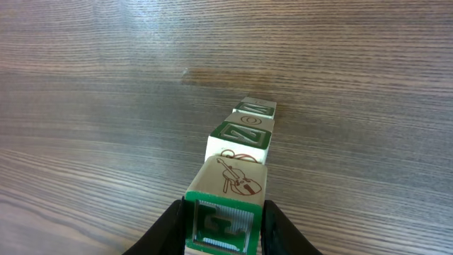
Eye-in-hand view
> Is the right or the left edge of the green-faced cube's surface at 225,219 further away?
the left edge
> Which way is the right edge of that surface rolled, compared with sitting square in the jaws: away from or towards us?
towards us
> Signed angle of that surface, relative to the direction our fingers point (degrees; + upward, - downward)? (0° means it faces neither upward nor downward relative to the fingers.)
16
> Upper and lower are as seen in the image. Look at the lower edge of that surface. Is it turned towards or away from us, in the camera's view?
away from us
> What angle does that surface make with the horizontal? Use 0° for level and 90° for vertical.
9 degrees
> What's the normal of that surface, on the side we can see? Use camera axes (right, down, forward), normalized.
x=-0.21, y=0.14, z=-0.97
